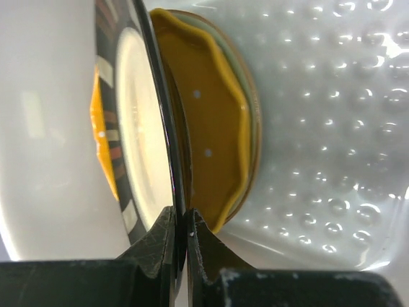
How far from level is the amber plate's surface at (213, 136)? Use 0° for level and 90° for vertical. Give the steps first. Normal (right, down, forward): x=-0.53, y=0.09, z=-0.85
Up: x=-0.63, y=0.19, z=-0.76
Result: 9°
